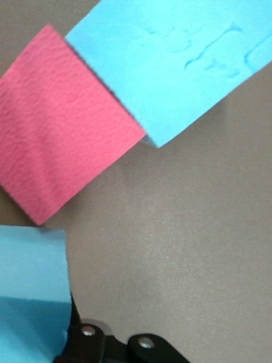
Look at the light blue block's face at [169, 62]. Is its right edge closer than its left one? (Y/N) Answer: N
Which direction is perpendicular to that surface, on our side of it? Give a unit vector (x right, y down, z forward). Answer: (0.17, 0.21, -0.96)
